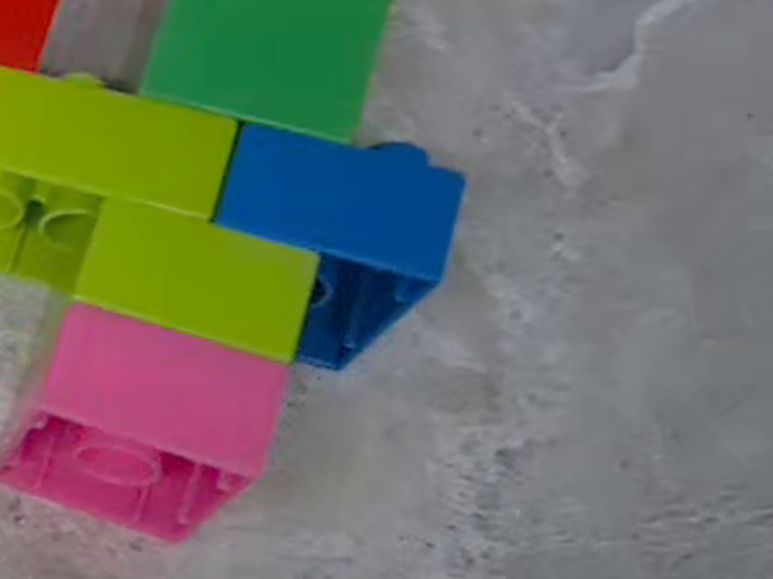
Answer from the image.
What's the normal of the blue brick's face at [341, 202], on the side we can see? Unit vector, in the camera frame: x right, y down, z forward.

[0.41, -0.45, -0.79]

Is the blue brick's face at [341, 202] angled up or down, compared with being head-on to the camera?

up

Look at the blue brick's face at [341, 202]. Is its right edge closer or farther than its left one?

farther

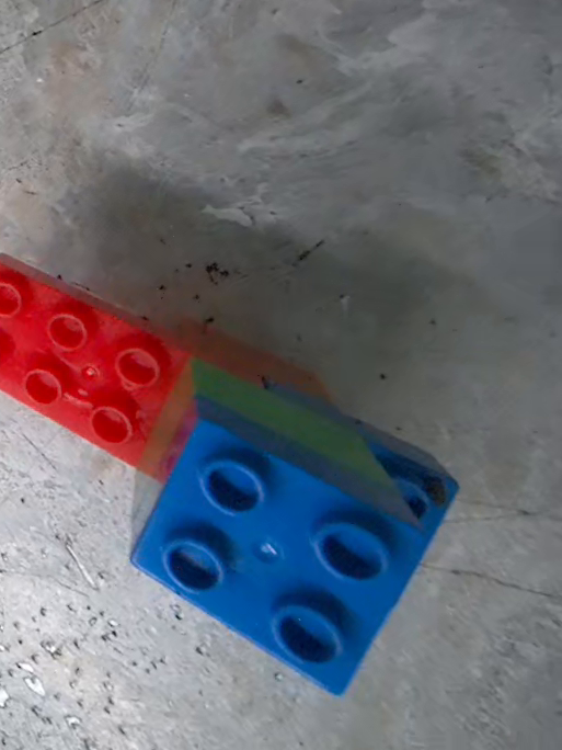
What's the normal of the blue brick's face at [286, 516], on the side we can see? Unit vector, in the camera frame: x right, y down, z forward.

[0.14, 0.13, -0.98]

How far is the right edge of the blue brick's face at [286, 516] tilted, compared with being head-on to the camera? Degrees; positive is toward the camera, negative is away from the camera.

-7

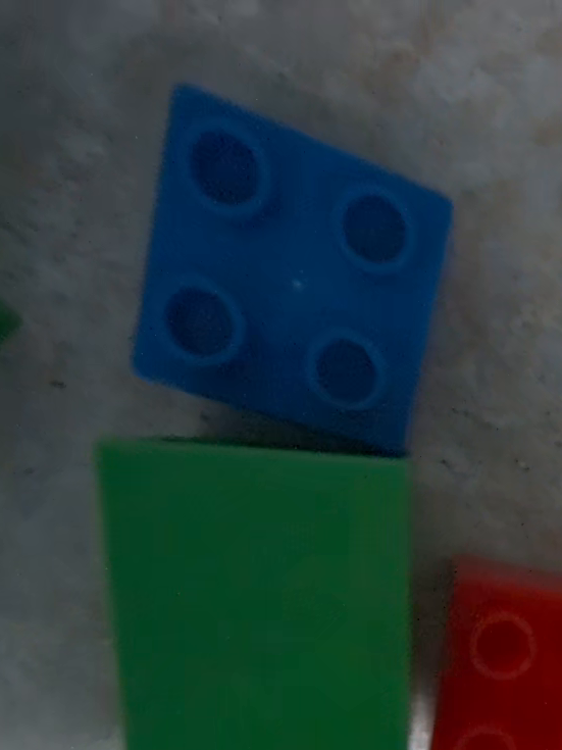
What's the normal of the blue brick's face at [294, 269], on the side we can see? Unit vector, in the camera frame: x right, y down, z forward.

[-0.15, -0.04, -0.99]

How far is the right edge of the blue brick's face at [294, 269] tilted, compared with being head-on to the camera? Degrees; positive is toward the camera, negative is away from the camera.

7

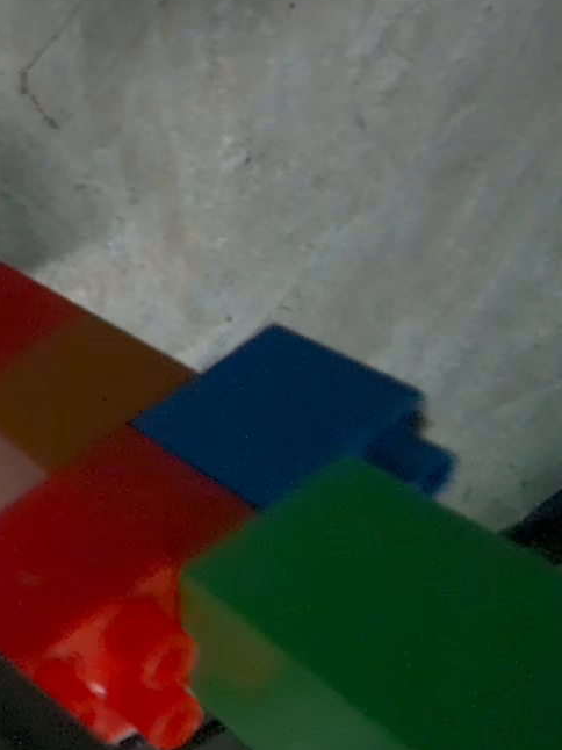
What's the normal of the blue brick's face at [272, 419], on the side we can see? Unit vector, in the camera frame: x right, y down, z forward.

[0.18, -0.62, -0.77]

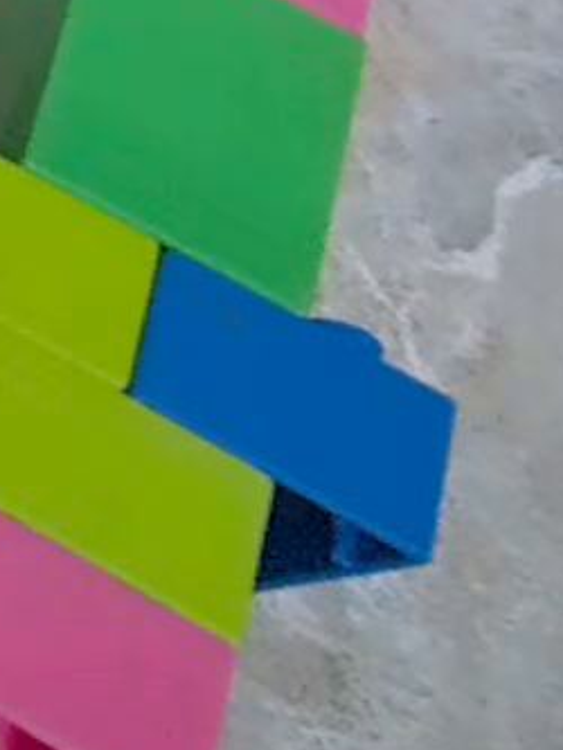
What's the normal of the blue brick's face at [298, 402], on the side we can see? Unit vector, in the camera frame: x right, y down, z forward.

[0.69, -0.31, -0.65]

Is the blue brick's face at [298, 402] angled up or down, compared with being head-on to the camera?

up

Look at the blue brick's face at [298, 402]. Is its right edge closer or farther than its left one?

farther

